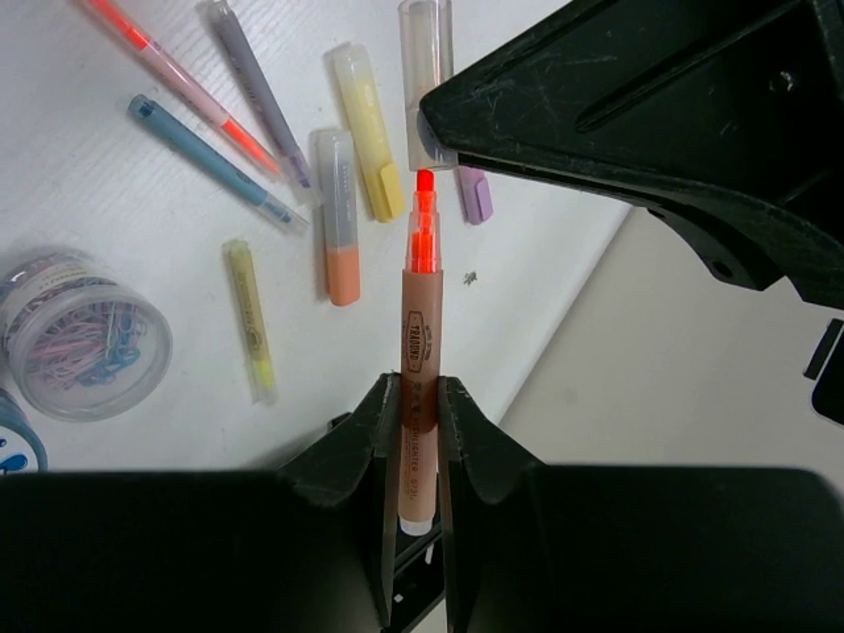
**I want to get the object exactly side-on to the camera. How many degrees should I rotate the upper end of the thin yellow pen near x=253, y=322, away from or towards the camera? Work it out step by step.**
Ends: upper x=237, y=240; lower x=268, y=403
Axis, lower to upper (right, down, forward): (0.02, -0.83, -0.56)
Result: turn it away from the camera by 34°

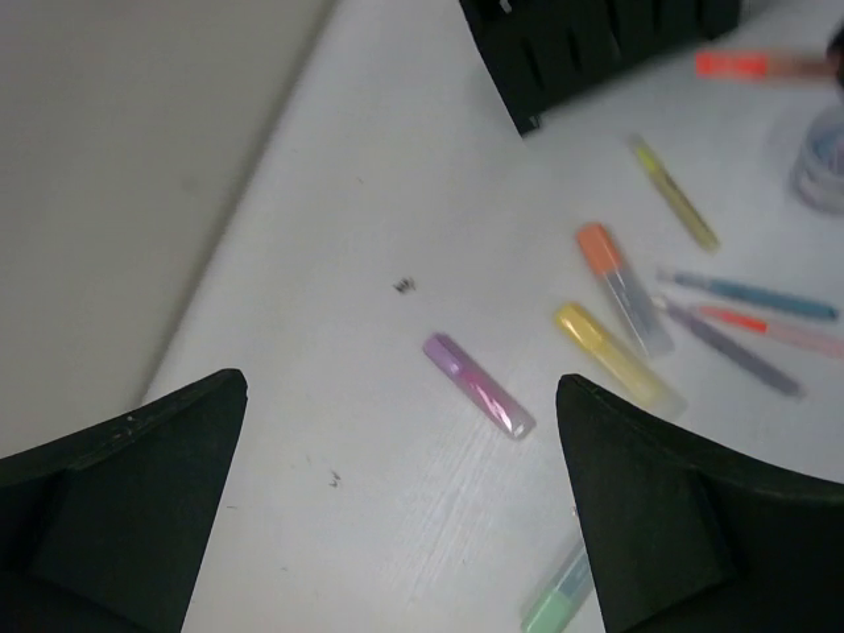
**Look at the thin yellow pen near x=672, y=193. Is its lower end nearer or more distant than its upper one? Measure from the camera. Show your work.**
Ends: lower x=714, y=251; upper x=631, y=137
Axis, upper to lower (right, down, forward): (0.36, 0.85, -0.39)
Result: nearer

